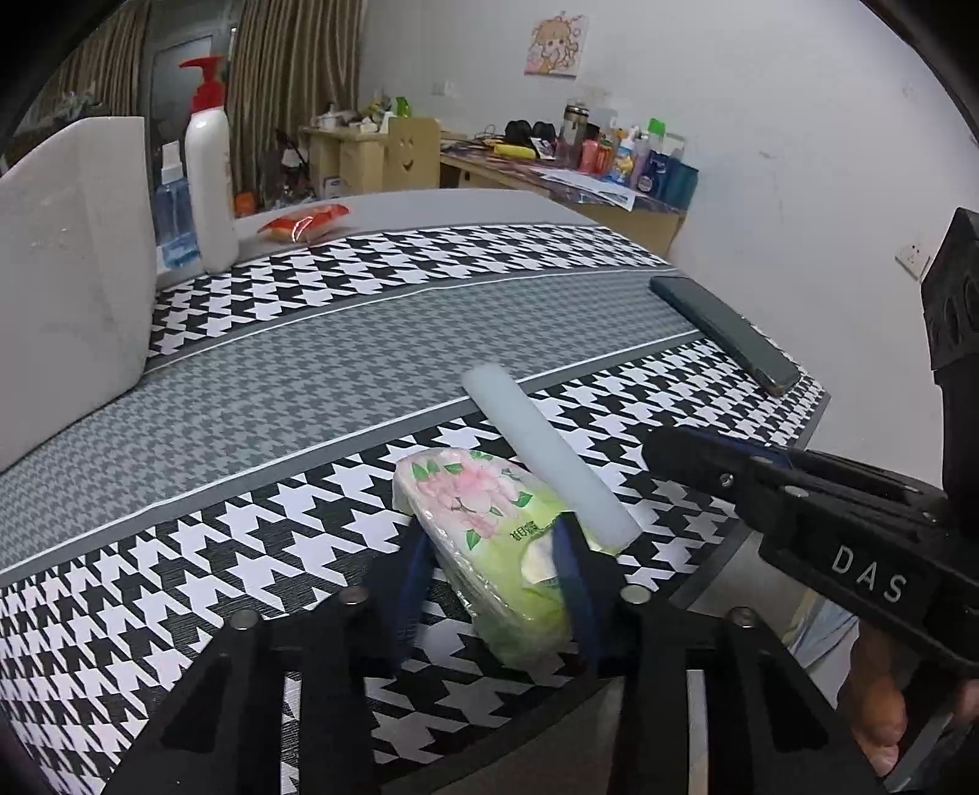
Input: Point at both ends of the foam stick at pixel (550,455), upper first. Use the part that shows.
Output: (471,366) and (628,545)
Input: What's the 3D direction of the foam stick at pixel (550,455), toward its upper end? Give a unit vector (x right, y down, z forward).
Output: [-0.54, -0.62, 0.57]
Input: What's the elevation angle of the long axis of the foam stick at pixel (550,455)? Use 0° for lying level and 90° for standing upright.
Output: 1°.
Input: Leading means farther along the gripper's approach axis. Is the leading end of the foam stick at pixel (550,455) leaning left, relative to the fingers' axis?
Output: Yes.
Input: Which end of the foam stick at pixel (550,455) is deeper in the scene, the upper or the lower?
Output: The upper end.
